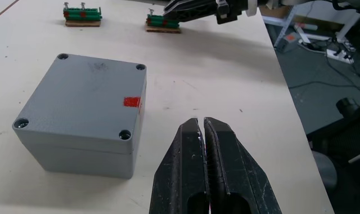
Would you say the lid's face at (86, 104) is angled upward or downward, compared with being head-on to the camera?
up
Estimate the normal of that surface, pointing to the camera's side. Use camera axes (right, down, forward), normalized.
x=0.16, y=-0.65, z=-0.74
